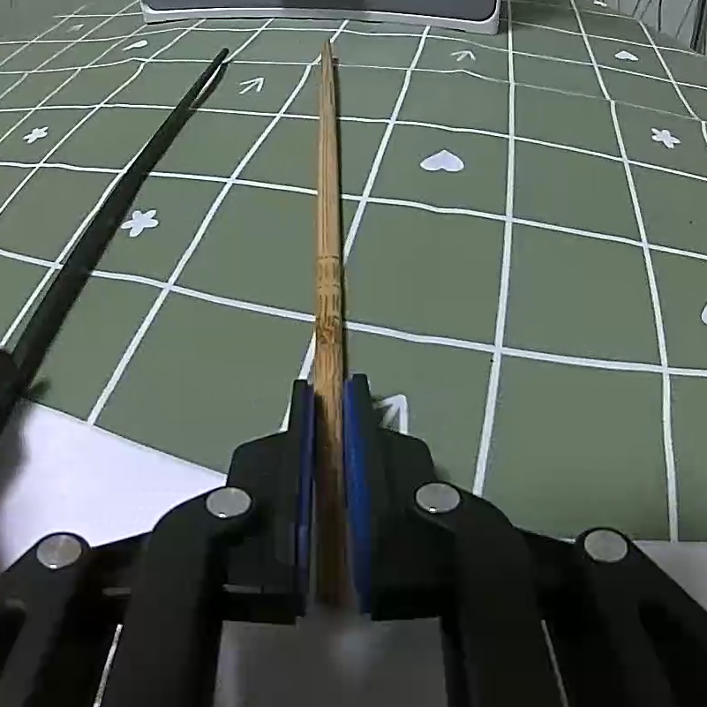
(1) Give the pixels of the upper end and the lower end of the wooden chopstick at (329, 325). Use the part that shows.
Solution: (327, 41) and (330, 606)
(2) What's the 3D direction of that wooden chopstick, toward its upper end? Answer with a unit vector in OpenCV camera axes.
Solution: [-0.03, -0.82, 0.58]
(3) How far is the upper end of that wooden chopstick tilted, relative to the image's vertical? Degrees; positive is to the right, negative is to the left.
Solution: 0
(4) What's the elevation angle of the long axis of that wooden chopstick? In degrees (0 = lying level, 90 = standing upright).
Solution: 0°
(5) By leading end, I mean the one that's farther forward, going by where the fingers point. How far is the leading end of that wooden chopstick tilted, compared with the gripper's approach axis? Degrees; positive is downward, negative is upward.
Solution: -31
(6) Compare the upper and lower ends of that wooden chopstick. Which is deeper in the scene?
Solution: The upper end
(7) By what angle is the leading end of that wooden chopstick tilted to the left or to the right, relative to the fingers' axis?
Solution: 0°
